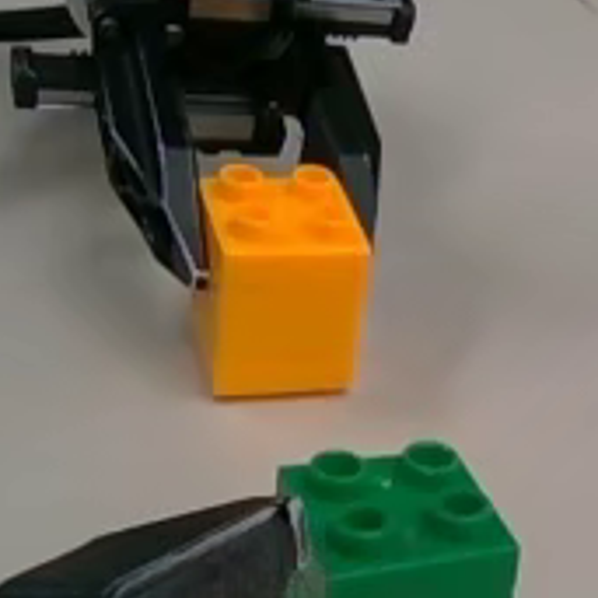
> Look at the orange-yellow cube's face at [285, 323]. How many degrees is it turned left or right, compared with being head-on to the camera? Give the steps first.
Normal (right, down, forward): [0.22, 0.52, -0.83]
Result: right by 15 deg
